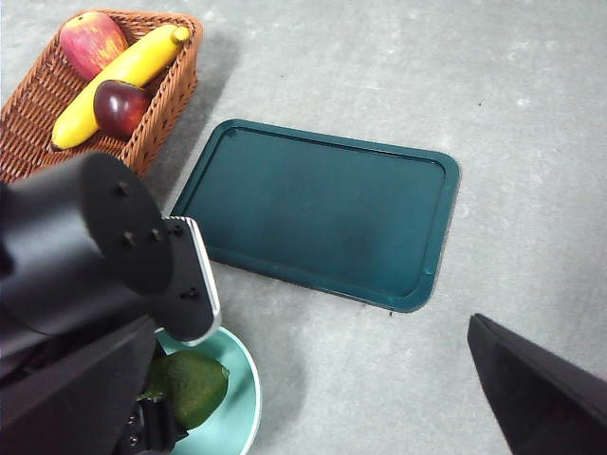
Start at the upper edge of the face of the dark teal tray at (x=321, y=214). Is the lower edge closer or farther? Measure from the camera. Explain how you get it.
Normal (right, down, forward): [-0.20, -0.43, -0.88]
Result: Closer
